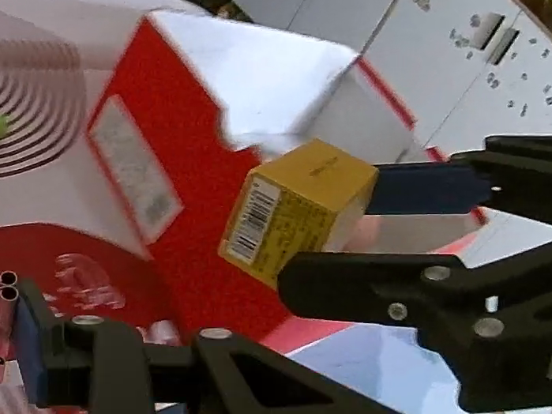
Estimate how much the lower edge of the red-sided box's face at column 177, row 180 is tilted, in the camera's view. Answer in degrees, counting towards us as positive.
-3
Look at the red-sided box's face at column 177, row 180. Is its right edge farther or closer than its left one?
Closer
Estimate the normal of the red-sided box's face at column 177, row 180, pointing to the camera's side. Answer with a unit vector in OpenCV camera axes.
x=-0.61, y=0.07, z=-0.79
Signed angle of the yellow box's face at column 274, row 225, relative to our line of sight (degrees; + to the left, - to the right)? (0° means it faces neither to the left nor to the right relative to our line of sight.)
16
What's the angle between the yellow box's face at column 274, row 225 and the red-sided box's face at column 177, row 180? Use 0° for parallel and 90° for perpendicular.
23 degrees
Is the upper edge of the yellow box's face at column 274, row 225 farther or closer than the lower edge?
Closer
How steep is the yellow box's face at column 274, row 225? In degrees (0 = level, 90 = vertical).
79 degrees
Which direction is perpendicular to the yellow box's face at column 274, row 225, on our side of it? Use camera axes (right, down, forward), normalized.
x=-0.27, y=0.21, z=-0.94
